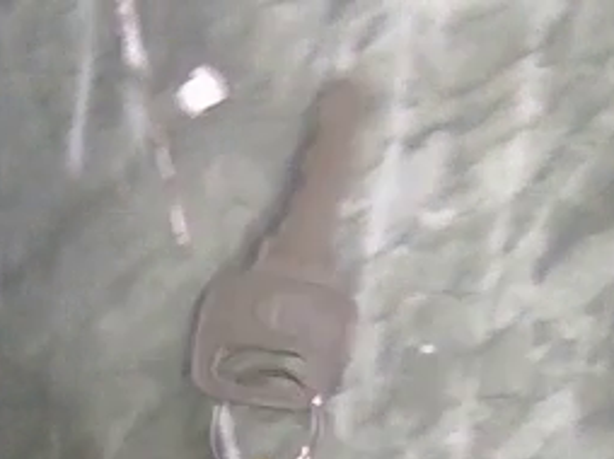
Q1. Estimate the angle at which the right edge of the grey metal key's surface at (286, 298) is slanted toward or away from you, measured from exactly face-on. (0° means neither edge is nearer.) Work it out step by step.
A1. Normal (right, down, forward): [0.57, 0.05, -0.82]
Result: away by 34°

